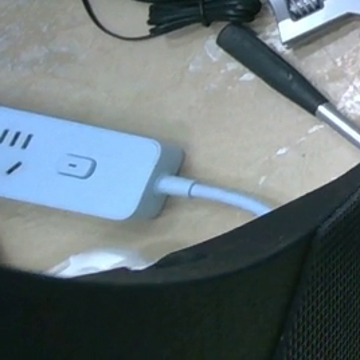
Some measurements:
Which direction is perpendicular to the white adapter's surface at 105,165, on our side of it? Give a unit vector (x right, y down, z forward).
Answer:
[-0.46, -0.13, -0.88]
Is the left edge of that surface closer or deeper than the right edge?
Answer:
Deeper.
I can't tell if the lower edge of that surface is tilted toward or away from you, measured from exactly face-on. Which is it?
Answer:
Toward me.
